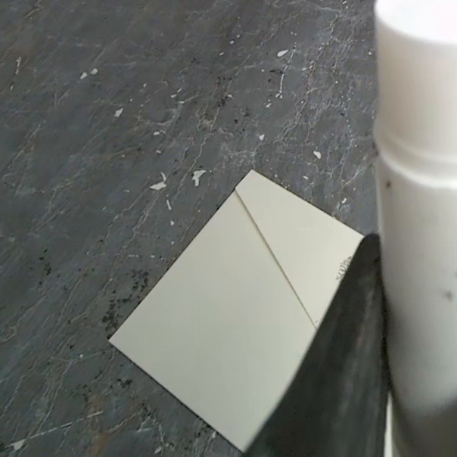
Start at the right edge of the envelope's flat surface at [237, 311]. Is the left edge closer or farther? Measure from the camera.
Farther
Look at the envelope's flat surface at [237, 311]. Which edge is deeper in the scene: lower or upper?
Upper
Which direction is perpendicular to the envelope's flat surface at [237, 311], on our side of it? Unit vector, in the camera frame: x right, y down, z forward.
[-0.28, -0.43, -0.86]
